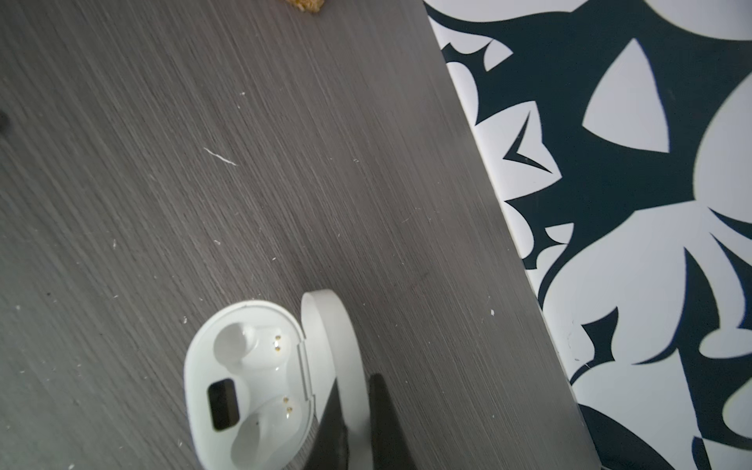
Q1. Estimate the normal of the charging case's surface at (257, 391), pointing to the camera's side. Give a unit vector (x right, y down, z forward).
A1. (0.43, -0.06, -0.90)

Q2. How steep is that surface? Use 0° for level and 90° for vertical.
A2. 11°.

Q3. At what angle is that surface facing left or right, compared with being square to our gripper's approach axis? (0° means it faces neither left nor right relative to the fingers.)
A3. 25° right.

